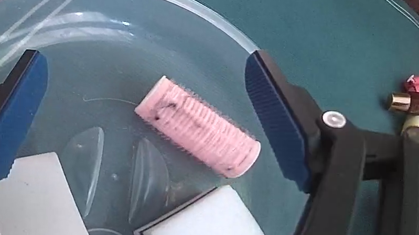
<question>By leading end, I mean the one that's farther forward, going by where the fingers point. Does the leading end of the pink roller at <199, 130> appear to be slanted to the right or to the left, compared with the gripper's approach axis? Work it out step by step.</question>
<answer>Ends: left <150, 89>; right <249, 167>
Axis, right to left (right, down, forward): x=-0.76, y=-0.63, z=-0.15
Fingers: x=-0.18, y=-0.66, z=0.73
Result: to the left</answer>
